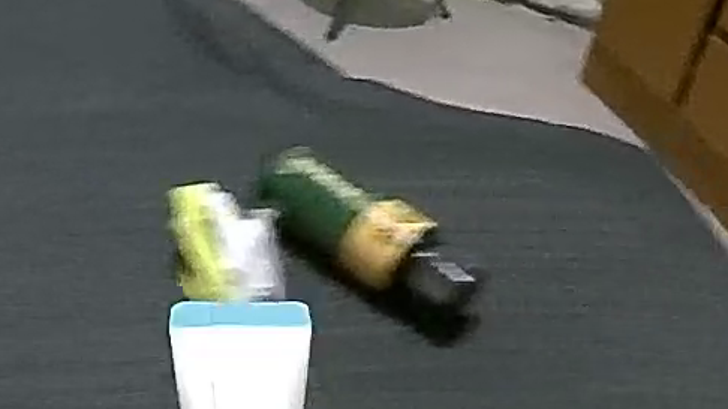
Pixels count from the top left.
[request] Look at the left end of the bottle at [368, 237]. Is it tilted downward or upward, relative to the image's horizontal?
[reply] up
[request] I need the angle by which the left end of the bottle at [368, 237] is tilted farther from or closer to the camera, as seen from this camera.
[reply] farther by 20 degrees
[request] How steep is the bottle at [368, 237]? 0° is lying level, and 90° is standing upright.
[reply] 6 degrees
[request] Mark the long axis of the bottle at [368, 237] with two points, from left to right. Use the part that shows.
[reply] [263, 166] and [471, 310]
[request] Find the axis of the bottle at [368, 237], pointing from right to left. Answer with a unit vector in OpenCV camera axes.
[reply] (-0.77, -0.52, 0.36)
